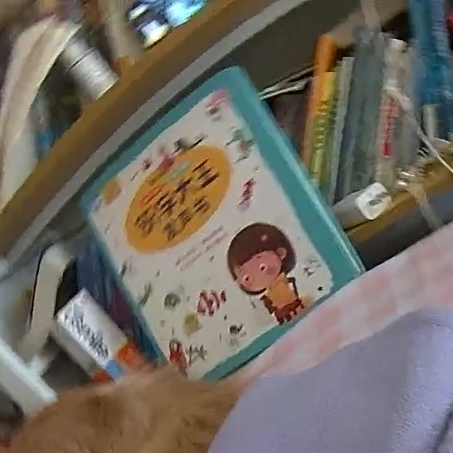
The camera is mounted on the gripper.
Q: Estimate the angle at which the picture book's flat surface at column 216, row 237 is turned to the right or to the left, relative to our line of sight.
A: To the left by 30°
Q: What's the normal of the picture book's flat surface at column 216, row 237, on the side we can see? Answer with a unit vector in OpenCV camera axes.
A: [-0.48, -0.01, -0.88]
